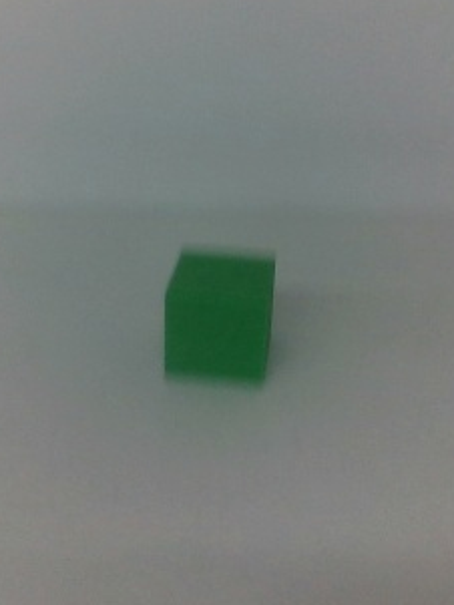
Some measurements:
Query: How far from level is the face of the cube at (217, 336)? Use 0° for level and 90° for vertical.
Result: 86 deg
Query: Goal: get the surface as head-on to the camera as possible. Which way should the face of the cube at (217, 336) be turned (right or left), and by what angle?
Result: turn it 8 deg right
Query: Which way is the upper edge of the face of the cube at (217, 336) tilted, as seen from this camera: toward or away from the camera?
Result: toward
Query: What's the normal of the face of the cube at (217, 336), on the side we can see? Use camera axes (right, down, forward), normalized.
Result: [-0.10, 0.56, -0.82]
